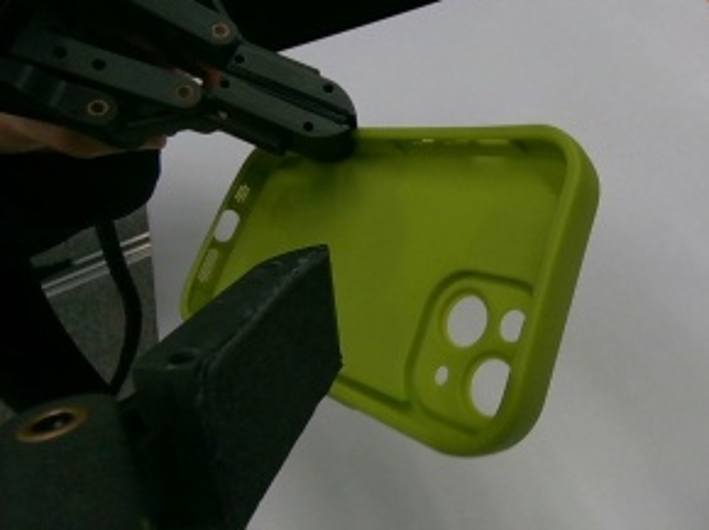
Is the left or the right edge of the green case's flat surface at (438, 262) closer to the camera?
The right edge.
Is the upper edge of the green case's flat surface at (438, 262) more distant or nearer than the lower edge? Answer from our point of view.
More distant.
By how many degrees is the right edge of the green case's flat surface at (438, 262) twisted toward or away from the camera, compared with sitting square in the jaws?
Toward the camera by 32°.
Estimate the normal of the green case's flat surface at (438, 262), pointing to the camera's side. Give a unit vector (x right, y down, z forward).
x=-0.74, y=-0.28, z=-0.61
